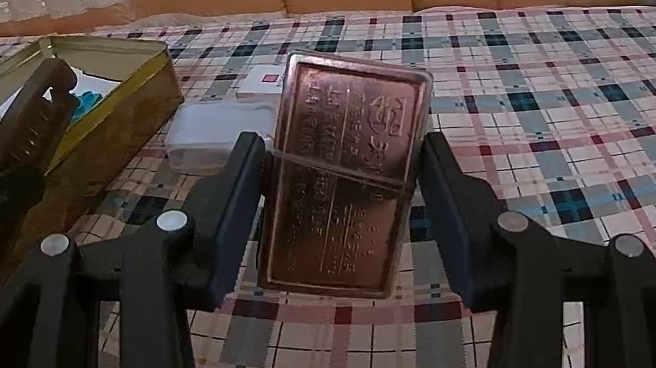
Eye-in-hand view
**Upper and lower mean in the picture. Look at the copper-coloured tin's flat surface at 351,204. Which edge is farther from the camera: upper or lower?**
lower

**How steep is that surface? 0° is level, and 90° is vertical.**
58°

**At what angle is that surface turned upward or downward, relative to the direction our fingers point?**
up by 23°

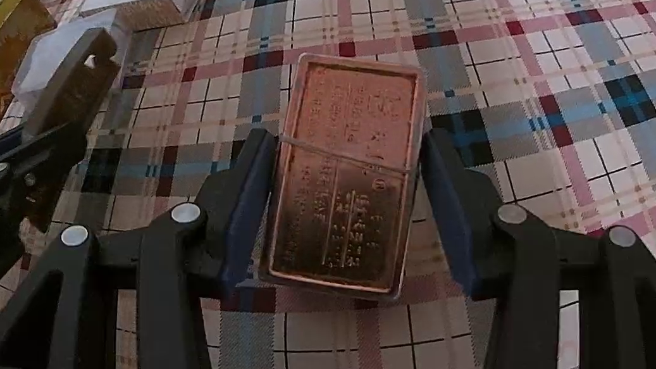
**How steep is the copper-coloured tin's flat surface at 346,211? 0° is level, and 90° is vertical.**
21°

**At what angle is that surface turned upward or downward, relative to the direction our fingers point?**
up by 41°

